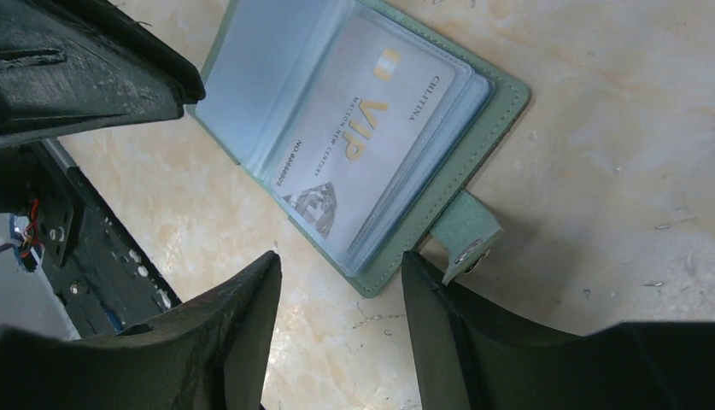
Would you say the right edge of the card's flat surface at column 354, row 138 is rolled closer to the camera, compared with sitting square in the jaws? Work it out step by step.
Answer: Normal (right, down, forward): [-0.56, 0.02, -0.83]
Line between the fingertips: [1.00, 0.01, 0.02]
Result: Yes.
